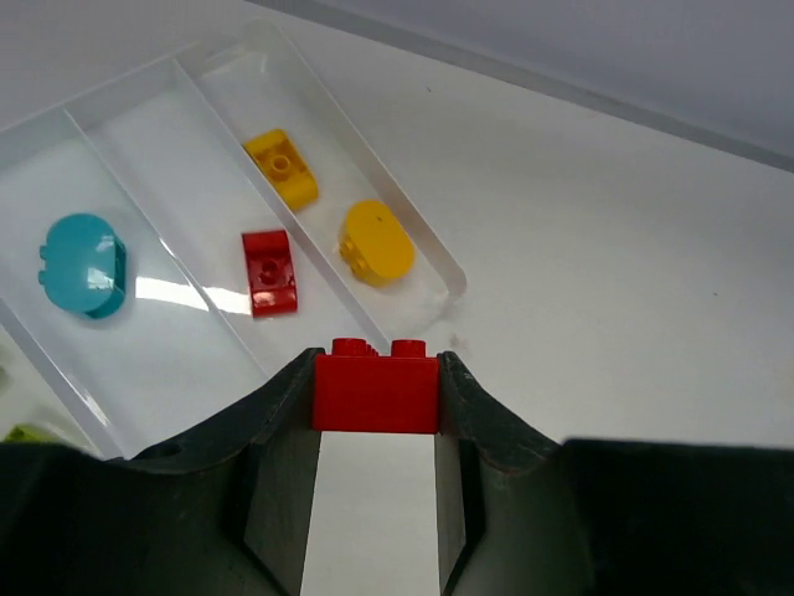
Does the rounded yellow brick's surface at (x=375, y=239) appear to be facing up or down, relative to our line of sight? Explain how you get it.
Normal (right, down, forward): [0.27, -0.18, -0.95]
Result: Up.
